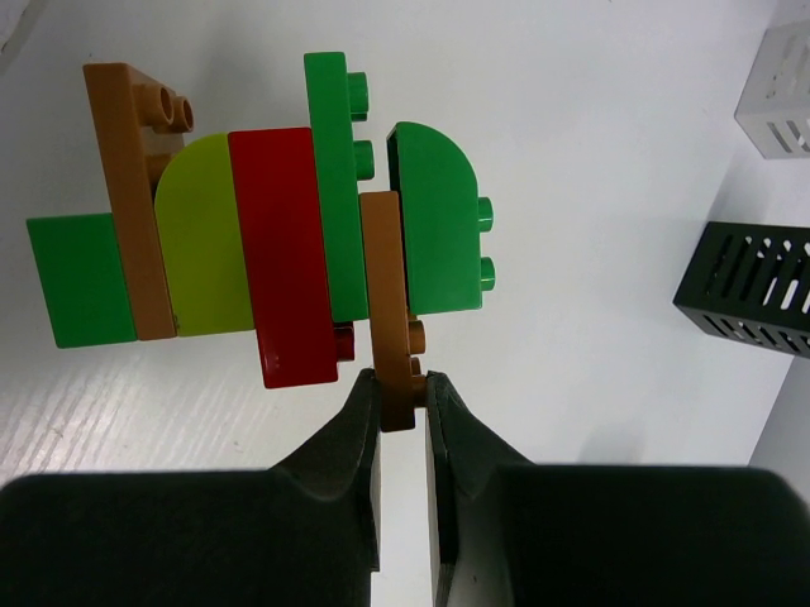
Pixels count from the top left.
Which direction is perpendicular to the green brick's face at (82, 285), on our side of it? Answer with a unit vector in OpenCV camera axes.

(0.05, 0.23, -0.97)

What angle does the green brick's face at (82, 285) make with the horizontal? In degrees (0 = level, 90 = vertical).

29°

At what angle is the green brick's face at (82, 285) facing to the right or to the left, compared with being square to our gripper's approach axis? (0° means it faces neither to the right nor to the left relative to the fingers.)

4° to the right

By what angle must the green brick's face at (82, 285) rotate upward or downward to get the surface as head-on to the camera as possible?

turn it 13° upward

